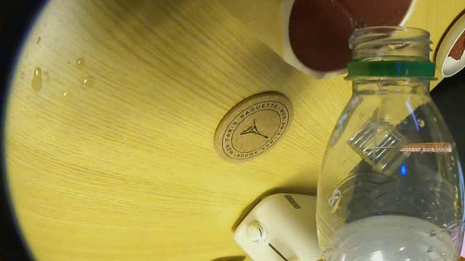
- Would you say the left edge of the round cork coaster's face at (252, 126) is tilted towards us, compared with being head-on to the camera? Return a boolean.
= true
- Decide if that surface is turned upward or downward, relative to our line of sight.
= down
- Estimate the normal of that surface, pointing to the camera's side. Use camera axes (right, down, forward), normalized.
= [0.49, 0.51, -0.71]
